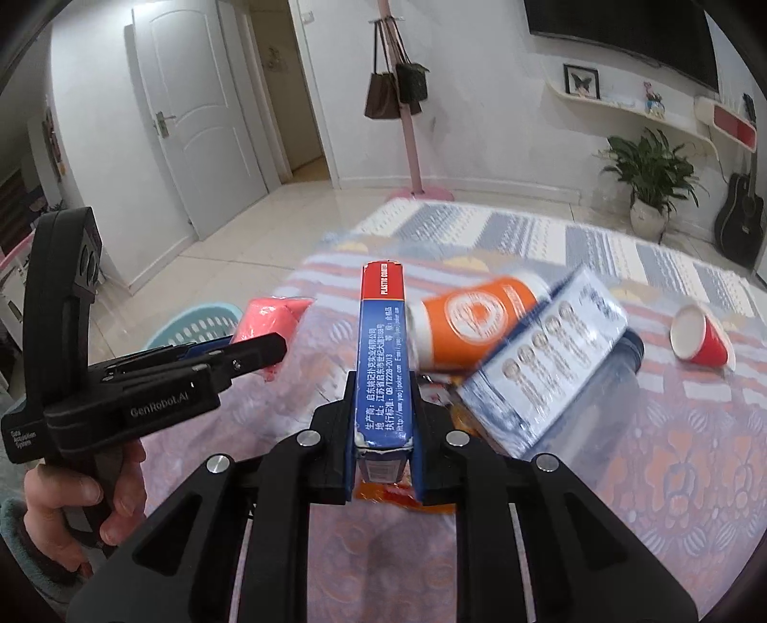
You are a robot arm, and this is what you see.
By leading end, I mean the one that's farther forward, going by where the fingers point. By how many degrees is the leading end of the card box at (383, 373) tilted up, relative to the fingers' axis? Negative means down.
31

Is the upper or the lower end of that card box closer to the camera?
lower

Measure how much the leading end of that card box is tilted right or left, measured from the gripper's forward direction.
0°

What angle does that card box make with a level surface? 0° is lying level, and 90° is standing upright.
4°

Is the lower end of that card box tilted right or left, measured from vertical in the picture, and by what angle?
0°

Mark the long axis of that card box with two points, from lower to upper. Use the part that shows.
(383, 485) and (383, 260)

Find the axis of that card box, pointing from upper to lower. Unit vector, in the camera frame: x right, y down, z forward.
x=0.00, y=0.72, z=-0.70

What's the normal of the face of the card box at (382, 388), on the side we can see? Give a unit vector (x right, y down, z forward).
x=-0.05, y=-0.73, z=-0.69

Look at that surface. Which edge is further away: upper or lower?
upper

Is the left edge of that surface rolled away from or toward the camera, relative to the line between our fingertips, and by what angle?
away by 3°

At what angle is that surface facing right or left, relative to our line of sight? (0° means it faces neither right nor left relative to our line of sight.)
left by 3°

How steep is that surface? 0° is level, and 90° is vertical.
7°

